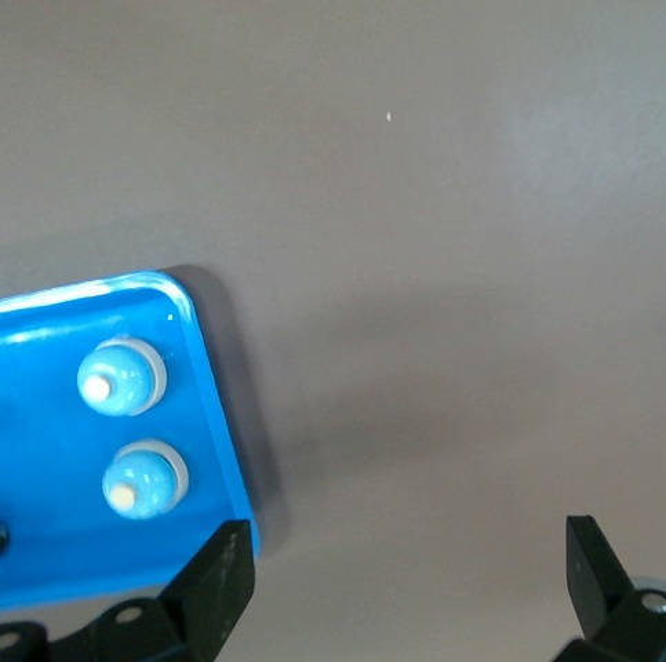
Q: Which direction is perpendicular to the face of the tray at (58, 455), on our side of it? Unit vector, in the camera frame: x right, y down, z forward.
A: (-0.26, 0.20, -0.95)
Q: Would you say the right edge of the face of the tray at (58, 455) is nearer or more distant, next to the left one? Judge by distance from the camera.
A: Nearer.
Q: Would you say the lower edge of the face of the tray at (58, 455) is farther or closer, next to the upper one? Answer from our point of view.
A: Farther.
